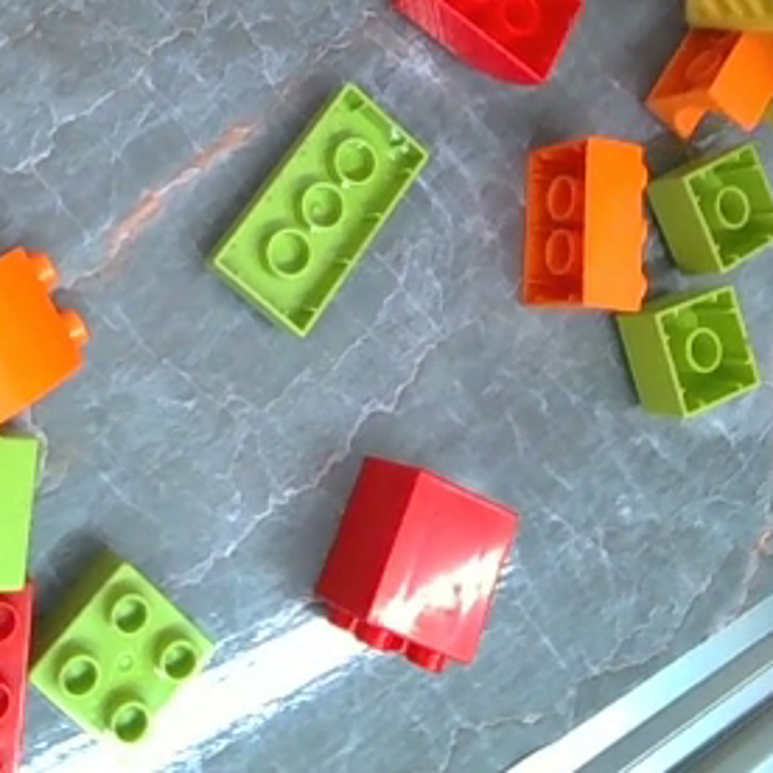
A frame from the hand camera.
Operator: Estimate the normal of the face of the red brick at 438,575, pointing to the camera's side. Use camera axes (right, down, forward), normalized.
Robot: [0.45, 0.04, -0.89]
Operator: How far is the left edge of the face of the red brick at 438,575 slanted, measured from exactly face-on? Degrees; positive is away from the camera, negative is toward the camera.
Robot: -30
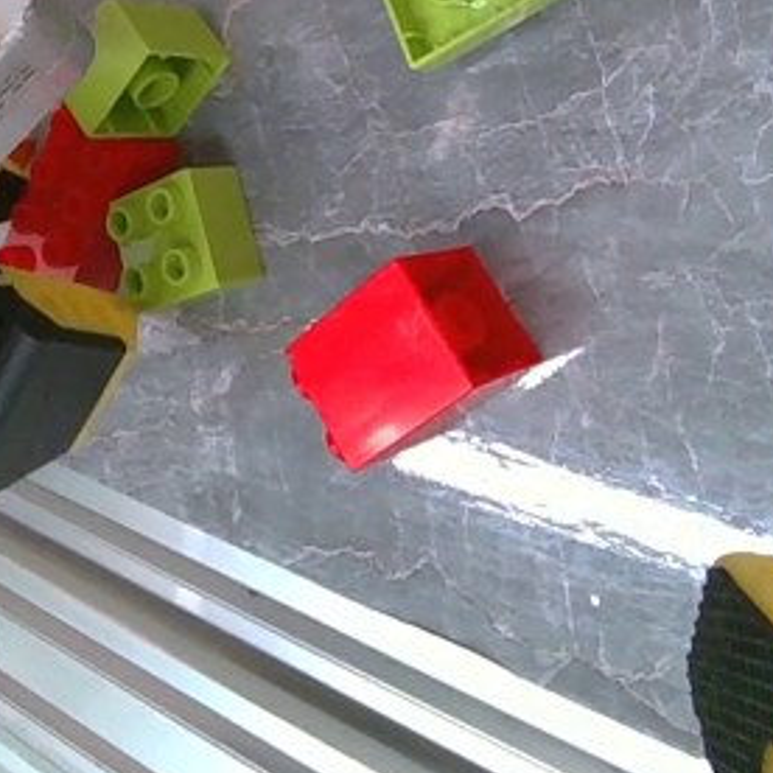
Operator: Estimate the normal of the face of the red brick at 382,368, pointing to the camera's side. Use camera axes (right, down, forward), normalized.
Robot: [-0.55, 0.18, -0.82]
